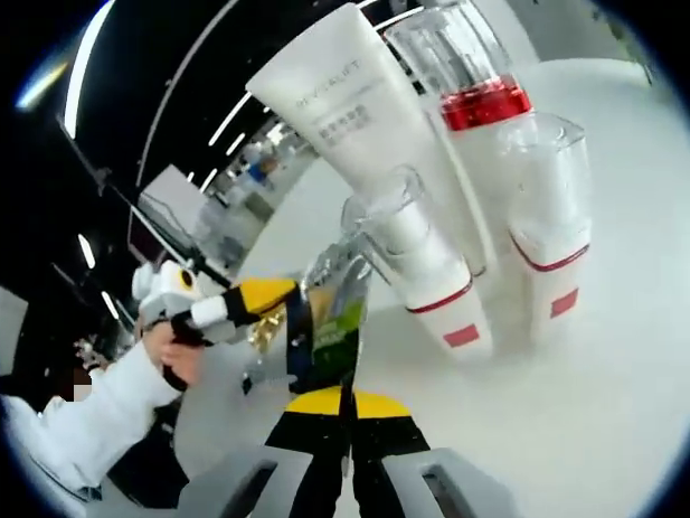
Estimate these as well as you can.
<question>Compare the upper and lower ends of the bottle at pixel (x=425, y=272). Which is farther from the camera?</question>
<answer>Lower.</answer>
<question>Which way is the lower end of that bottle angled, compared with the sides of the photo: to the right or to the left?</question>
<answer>Right.</answer>
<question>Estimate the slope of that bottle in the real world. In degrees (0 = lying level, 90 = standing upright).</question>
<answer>82°.</answer>
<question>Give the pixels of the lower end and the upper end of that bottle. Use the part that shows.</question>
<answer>(x=479, y=362) and (x=364, y=187)</answer>
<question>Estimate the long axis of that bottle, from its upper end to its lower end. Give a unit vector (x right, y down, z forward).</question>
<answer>[0.62, 0.69, 0.37]</answer>
